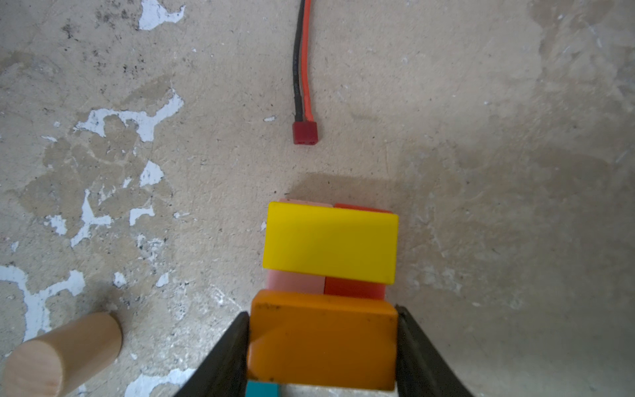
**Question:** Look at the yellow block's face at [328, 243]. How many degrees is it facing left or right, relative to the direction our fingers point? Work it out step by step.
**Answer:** Normal (right, down, forward): x=-0.03, y=-0.09, z=-1.00
Fingers: x=-0.01, y=-0.46, z=0.89
Result: 3° left

